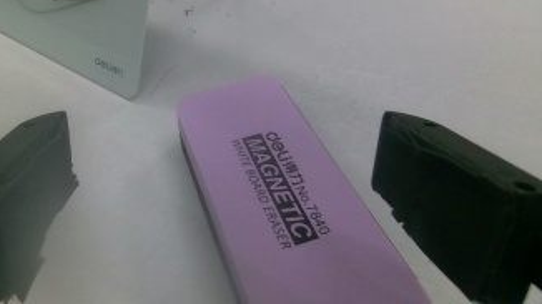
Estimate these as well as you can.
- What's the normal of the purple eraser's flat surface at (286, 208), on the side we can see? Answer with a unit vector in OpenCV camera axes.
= (0.10, -0.58, -0.81)
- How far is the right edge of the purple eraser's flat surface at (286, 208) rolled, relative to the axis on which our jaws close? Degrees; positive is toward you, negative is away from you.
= 4
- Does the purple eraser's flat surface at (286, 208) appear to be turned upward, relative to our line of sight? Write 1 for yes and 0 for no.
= 1
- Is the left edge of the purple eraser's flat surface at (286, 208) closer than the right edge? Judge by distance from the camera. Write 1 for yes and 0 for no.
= 1
